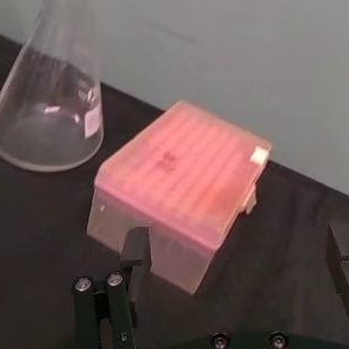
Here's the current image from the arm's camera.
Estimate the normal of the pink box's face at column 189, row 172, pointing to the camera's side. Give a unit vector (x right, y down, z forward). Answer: (0.28, -0.72, -0.63)
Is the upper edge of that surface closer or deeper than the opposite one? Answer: deeper
